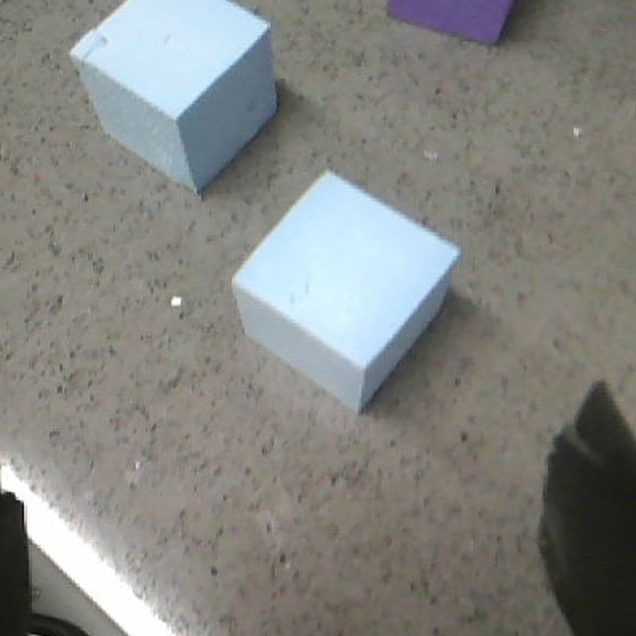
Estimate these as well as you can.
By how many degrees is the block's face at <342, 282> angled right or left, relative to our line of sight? right by 1 degree
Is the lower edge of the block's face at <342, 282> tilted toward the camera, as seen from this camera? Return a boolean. true
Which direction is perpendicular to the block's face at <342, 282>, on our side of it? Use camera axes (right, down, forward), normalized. x=0.00, y=-0.38, z=-0.92
